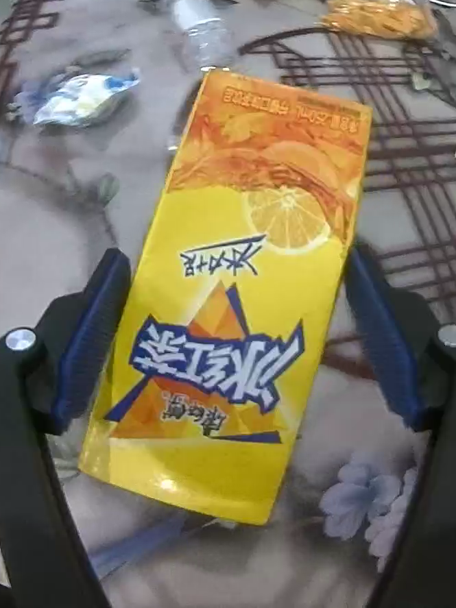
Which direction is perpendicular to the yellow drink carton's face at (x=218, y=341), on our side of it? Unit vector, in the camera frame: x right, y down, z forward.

(-0.03, -0.13, -0.99)

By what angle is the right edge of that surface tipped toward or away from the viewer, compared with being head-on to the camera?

toward the viewer by 3°

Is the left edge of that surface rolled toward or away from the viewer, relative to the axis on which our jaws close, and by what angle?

away from the viewer by 1°

